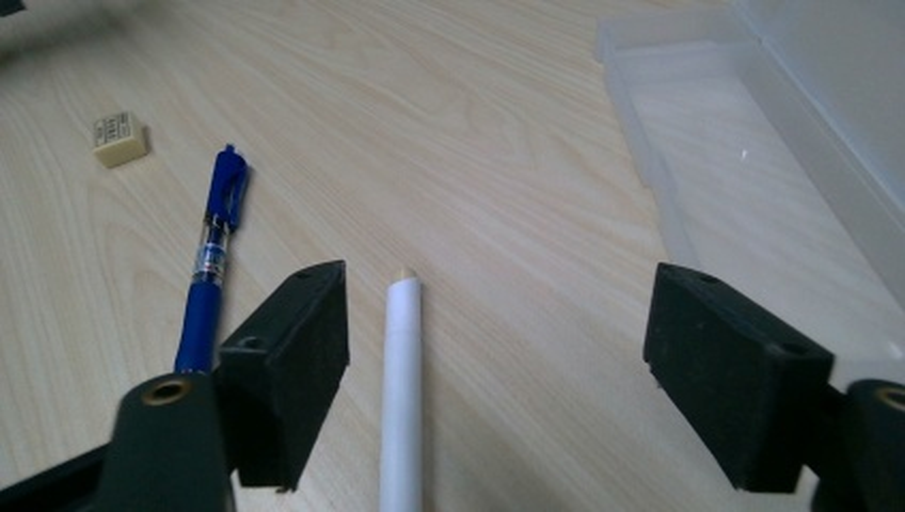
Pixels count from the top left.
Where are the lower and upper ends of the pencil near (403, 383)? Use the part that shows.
(400, 511) and (406, 269)
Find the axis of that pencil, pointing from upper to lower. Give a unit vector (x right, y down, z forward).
[0.04, 0.81, -0.58]
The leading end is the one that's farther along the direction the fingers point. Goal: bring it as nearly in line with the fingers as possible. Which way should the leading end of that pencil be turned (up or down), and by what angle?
Turn it down by 36 degrees
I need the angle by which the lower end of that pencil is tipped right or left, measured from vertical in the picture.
Left by 1 degree
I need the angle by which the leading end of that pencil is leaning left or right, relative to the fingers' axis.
Left by 3 degrees
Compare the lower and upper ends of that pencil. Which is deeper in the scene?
The upper end
